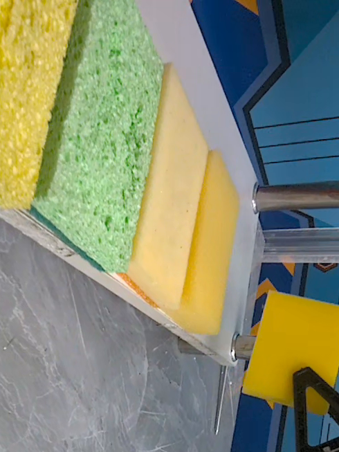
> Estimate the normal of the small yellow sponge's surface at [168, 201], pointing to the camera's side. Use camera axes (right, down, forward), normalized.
(0.90, -0.04, -0.43)
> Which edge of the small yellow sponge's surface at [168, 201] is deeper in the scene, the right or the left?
The right edge
